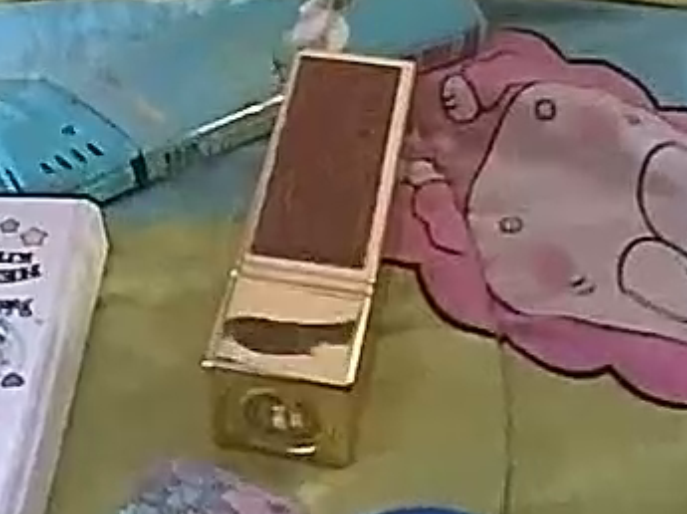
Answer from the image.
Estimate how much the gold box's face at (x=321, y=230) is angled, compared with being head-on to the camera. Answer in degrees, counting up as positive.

42

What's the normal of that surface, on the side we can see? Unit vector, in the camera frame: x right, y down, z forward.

[0.02, -0.65, -0.76]

